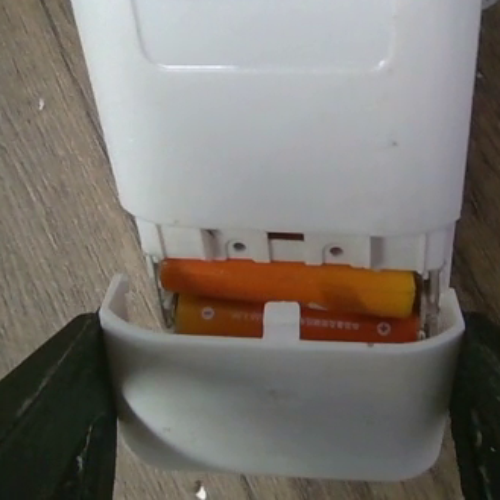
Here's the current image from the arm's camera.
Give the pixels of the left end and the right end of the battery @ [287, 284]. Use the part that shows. [160, 270] and [415, 298]
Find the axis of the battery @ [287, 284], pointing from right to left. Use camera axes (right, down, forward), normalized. (-0.98, -0.11, 0.15)
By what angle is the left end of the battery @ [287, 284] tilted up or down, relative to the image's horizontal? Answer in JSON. {"direction": "up", "degrees": 6}
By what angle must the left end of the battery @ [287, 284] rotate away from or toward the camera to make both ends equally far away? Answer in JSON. {"turn": "toward", "degrees": 5}
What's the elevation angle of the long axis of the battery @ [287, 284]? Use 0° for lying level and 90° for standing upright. 2°
